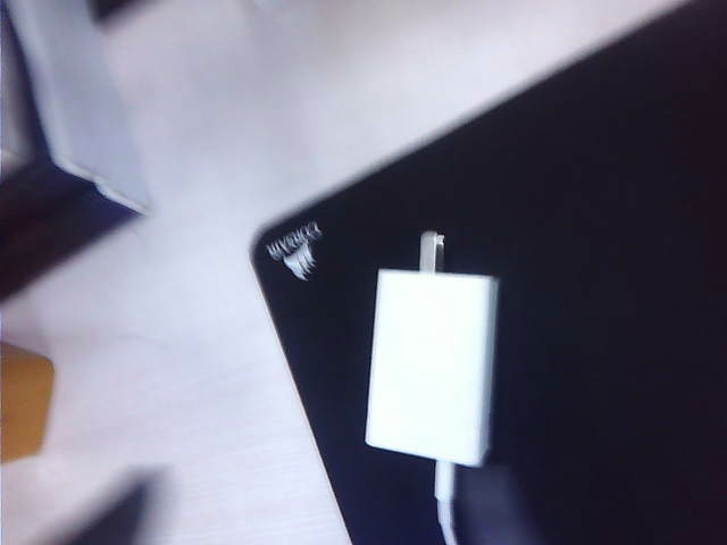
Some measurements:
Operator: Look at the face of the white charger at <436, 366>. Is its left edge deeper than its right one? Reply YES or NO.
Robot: YES
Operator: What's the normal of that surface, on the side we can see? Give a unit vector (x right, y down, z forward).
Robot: (-0.37, -0.08, -0.93)
